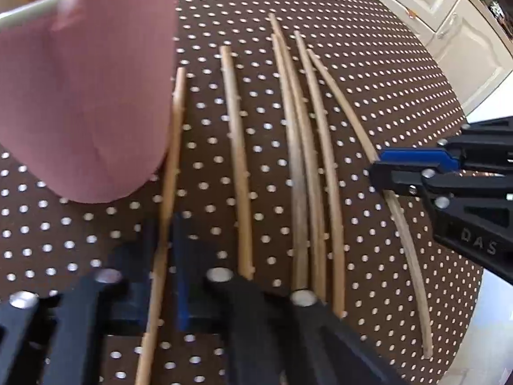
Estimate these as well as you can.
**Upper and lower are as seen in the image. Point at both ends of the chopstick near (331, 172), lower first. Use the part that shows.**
(336, 318) and (295, 31)

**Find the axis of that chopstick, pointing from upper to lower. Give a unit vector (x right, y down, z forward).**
[0.04, 0.95, -0.30]

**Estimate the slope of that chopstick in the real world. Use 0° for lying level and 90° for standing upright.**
0°

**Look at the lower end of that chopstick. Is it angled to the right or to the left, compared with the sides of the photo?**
to the right

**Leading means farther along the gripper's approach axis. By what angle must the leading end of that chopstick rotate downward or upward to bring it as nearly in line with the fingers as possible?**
turn it 50° downward

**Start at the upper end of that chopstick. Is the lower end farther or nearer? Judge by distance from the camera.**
nearer

